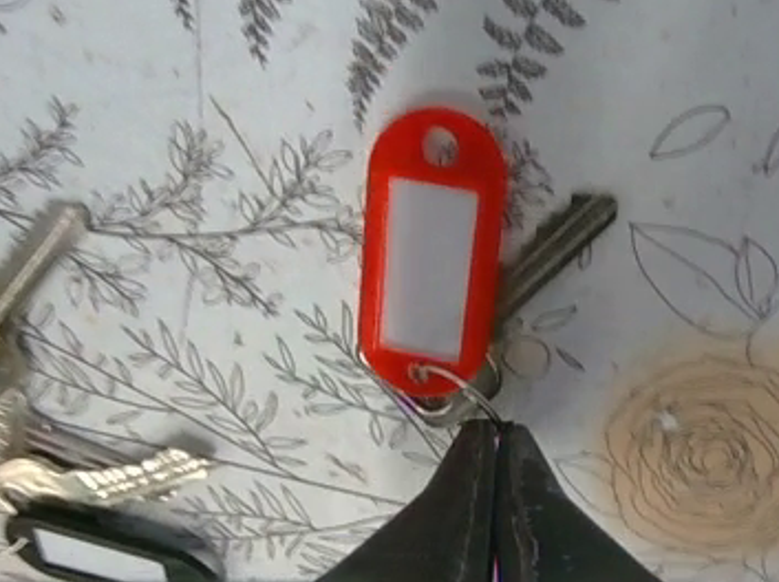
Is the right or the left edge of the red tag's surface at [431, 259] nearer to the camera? right
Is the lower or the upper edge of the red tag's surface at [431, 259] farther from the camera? lower
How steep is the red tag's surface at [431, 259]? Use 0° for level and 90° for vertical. 3°
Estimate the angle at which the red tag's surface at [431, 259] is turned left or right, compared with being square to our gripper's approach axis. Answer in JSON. {"direction": "left", "degrees": 11}
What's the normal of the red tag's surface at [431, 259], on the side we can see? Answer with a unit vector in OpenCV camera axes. x=-0.30, y=0.34, z=-0.89
